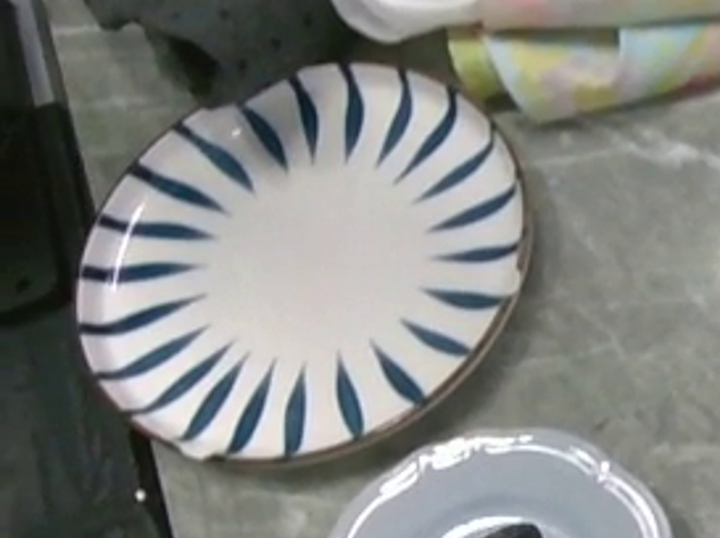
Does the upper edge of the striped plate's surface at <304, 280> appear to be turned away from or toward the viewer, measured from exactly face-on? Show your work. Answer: Normal (right, down, forward): x=-0.42, y=-0.47, z=-0.77
Result: Away
